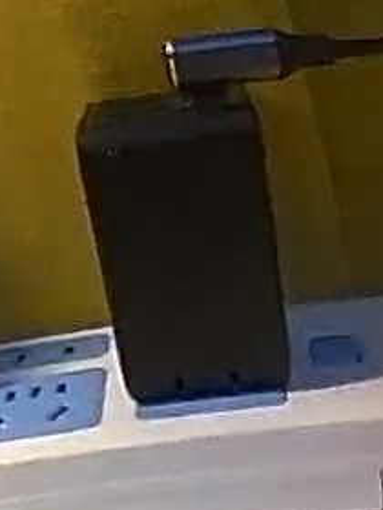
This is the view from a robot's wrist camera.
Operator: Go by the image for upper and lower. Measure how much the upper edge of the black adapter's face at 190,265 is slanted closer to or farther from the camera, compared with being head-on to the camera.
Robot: closer to the camera by 18°
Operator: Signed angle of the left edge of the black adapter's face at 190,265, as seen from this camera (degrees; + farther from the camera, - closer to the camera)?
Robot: 2
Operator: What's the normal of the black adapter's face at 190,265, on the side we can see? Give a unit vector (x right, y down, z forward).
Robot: x=-0.03, y=0.30, z=-0.95
